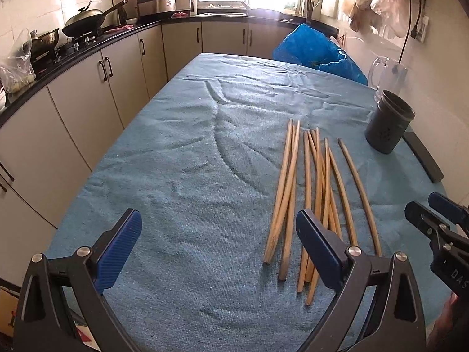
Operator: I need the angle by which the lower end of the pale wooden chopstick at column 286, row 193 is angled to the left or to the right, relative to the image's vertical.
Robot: Left by 13°
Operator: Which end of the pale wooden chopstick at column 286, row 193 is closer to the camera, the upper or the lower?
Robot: Lower
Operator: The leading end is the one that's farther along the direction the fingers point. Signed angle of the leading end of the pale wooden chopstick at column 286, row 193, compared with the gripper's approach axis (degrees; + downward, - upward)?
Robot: -29
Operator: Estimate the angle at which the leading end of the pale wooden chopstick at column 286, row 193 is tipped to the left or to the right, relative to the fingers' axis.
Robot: Right by 27°
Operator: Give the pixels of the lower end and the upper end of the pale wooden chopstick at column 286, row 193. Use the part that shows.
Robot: column 266, row 263 and column 299, row 120
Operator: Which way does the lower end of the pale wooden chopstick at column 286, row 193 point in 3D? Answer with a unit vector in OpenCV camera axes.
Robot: [-0.35, 0.70, -0.62]
